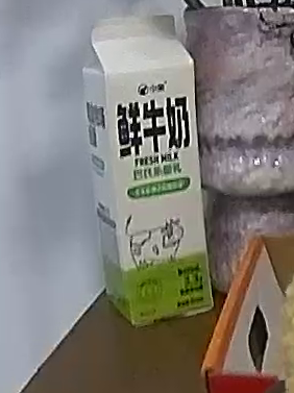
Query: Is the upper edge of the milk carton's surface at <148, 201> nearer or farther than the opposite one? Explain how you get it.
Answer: Normal (right, down, forward): (0.31, 0.19, -0.93)
Result: nearer
